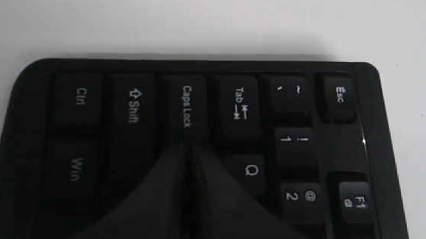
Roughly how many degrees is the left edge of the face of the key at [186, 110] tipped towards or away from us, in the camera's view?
6° towards
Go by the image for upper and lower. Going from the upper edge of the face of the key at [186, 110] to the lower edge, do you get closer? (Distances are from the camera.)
Yes
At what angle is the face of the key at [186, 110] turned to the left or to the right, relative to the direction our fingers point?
5° right
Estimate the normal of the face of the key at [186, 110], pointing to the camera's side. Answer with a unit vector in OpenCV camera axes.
[0.16, -0.22, -0.96]
